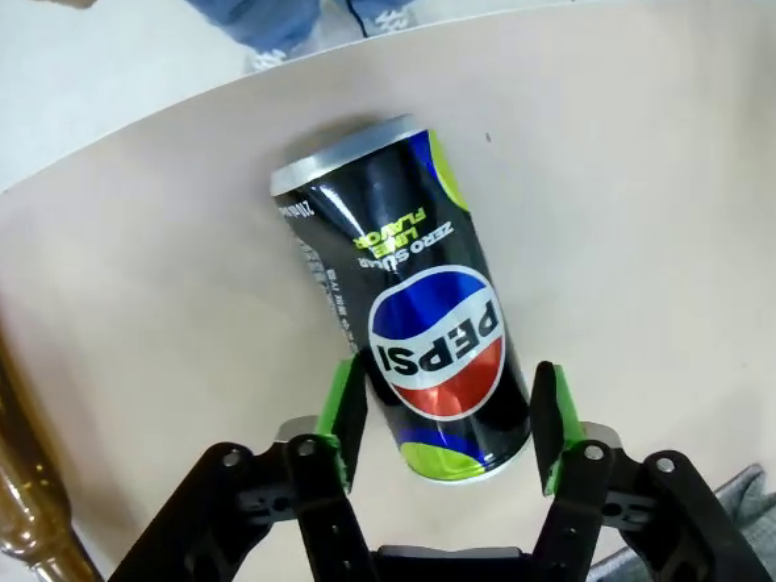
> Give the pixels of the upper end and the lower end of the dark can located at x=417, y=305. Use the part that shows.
x=343, y=138 and x=491, y=472
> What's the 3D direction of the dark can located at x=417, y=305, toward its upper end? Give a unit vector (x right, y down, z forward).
(-0.40, -0.90, -0.16)
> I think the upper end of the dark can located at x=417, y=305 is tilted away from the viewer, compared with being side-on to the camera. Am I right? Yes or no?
no
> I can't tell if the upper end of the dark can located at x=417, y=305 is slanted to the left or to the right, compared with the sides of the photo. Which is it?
left
